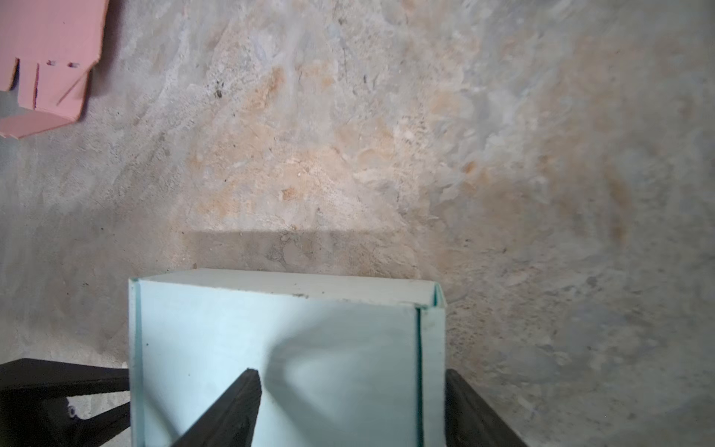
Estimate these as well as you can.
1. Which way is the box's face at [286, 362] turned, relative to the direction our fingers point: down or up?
up
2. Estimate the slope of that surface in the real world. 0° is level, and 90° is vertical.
1°
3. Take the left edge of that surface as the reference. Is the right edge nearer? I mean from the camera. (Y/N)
Y
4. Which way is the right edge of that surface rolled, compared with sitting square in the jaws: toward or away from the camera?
toward
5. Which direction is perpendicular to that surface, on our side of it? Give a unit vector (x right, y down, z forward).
x=-0.34, y=-0.06, z=-0.94
